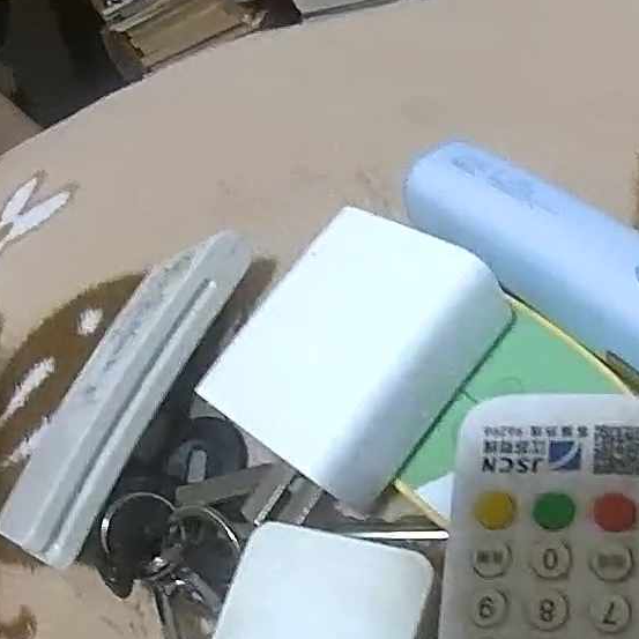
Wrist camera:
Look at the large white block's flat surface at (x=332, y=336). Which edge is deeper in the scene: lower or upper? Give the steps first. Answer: Normal (right, down, forward): [-0.45, -0.54, -0.72]
Result: The upper edge.
